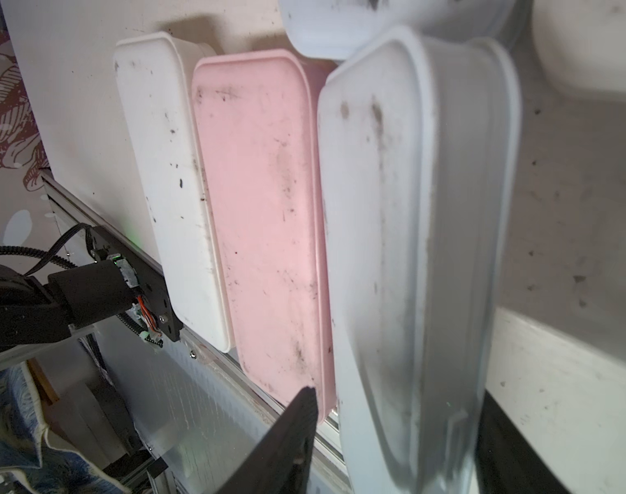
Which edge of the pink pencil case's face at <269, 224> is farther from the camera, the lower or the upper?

Lower.

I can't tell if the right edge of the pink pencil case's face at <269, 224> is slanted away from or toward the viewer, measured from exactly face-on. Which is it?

Toward.

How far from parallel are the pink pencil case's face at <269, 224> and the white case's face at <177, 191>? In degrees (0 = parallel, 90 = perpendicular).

0°.

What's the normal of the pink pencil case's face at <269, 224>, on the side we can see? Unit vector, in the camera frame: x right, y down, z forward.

(-0.70, 0.30, -0.65)

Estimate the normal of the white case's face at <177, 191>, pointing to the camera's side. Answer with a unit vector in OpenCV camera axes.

(-0.70, 0.30, -0.65)

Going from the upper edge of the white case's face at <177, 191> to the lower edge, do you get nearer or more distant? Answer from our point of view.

More distant.

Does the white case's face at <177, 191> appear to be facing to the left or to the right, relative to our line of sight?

Left.

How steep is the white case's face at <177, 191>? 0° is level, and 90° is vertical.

1°.

